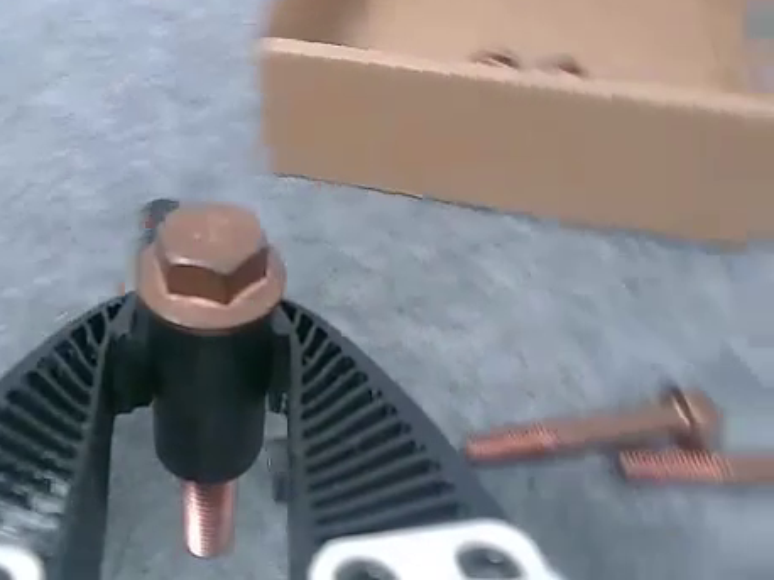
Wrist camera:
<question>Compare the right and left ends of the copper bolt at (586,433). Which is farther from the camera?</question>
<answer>Right.</answer>
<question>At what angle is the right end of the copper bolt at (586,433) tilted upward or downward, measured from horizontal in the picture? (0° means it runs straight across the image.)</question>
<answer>9 degrees up.</answer>
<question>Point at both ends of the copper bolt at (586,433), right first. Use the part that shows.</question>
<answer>(718,413) and (466,451)</answer>
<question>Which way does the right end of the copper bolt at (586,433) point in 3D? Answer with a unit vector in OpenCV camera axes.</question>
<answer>(0.98, -0.17, 0.09)</answer>
